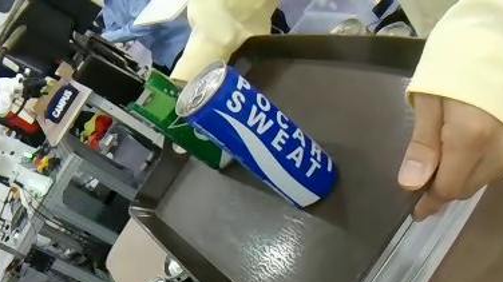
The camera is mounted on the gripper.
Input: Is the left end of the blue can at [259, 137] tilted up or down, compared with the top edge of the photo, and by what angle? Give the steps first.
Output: Ends: left [188, 83]; right [328, 193]
Result: Up by 38°.
